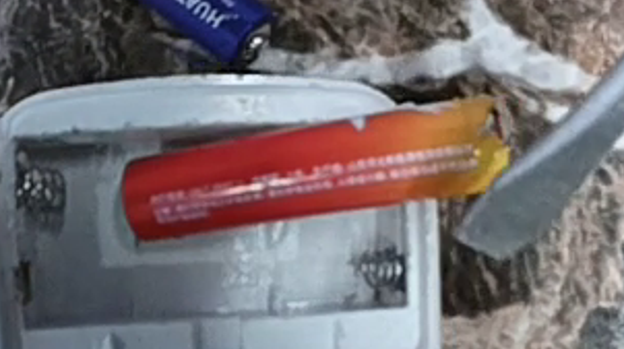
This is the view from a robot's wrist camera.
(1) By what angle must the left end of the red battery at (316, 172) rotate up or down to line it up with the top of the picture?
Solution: turn it 9 deg up
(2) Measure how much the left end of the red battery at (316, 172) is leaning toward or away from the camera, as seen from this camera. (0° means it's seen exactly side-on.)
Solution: 11 deg away
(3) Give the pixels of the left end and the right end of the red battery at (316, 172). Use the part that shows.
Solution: (122, 205) and (510, 144)
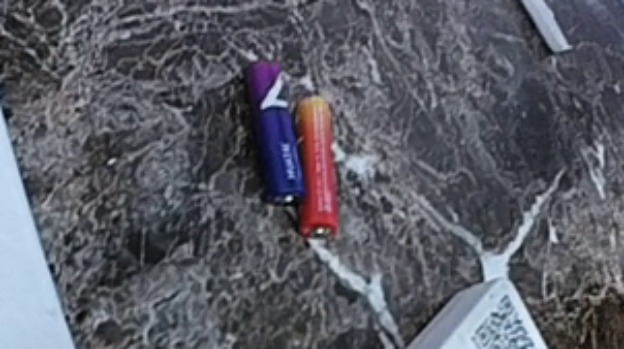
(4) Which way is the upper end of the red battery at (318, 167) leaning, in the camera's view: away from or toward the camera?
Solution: away
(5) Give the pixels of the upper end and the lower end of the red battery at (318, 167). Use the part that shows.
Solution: (313, 97) and (322, 236)
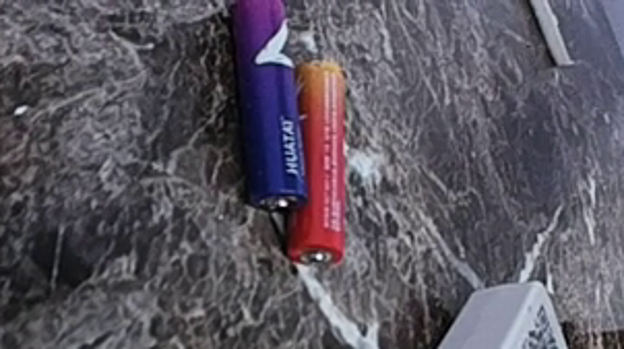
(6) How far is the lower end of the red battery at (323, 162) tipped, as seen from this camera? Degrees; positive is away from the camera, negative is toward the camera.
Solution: -31
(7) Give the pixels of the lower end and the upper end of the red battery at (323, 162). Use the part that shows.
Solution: (321, 262) and (324, 62)
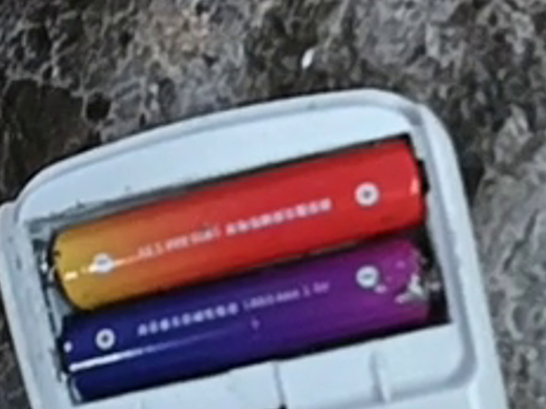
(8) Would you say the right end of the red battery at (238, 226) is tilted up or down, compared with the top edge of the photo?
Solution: up
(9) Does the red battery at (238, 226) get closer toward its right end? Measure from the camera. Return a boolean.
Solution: true
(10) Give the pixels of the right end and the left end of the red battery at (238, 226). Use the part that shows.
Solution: (422, 181) and (54, 274)
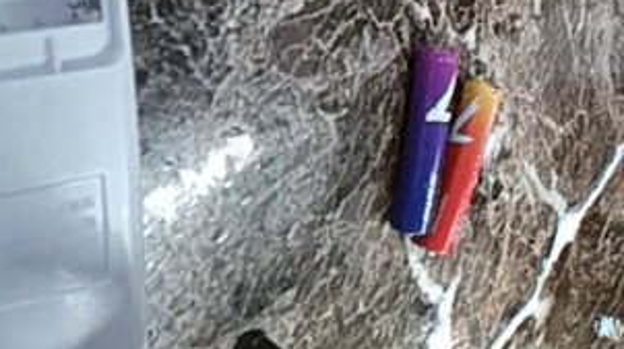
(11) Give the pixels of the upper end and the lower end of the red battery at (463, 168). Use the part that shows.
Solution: (480, 81) and (440, 254)
